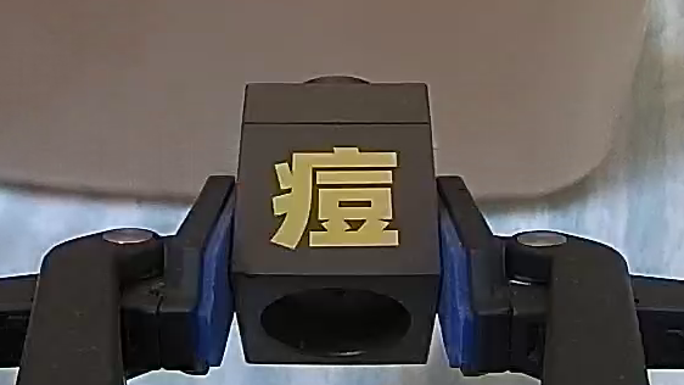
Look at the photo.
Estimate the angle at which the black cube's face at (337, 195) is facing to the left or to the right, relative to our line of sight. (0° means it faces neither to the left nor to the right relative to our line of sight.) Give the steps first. Normal (right, down, forward): (-0.02, -0.62, -0.78)
Result: 2 degrees left
